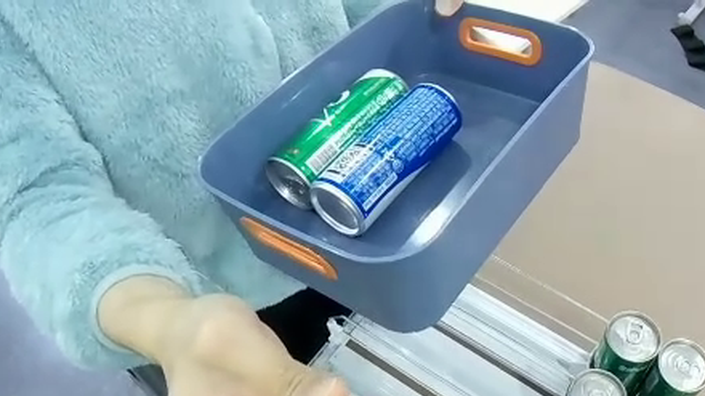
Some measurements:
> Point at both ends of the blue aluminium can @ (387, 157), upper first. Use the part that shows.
(451, 95) and (325, 221)
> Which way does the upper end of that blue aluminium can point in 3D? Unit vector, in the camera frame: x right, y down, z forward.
[0.61, -0.65, 0.44]
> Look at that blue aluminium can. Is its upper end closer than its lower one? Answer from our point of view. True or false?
False.
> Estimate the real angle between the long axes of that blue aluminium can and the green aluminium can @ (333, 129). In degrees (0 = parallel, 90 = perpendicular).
1°.
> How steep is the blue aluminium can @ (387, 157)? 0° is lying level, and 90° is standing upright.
0°.
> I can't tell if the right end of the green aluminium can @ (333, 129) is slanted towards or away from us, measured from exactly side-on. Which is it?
Away from us.
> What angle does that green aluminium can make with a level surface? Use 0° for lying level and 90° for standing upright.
0°.
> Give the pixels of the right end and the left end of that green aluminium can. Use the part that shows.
(396, 74) and (272, 186)
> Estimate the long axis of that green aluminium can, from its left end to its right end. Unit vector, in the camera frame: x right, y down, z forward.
[0.63, -0.65, 0.43]
